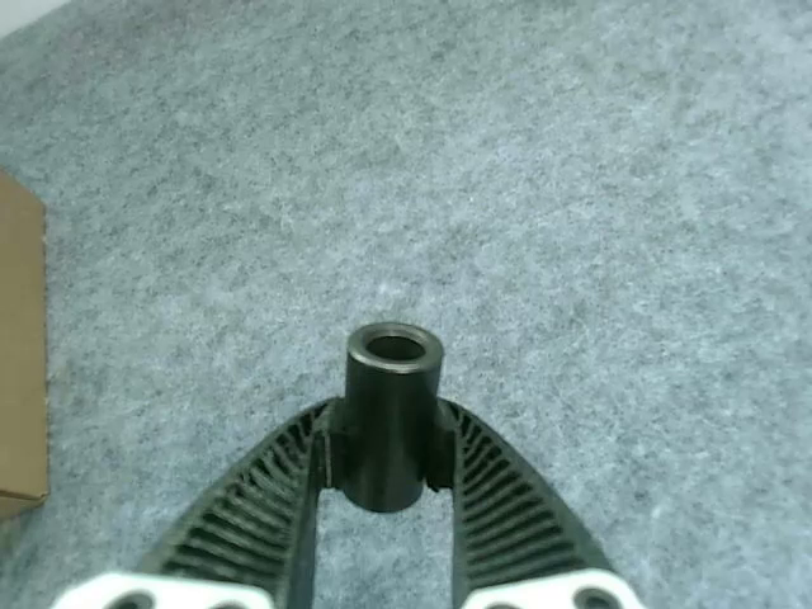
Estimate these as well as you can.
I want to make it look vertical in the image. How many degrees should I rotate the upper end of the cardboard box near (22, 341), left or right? 0°
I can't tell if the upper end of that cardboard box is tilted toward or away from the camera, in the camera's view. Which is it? Away from the camera
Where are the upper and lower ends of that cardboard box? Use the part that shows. (22, 172) and (25, 514)
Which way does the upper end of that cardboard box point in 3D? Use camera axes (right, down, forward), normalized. (-0.33, -0.80, 0.51)
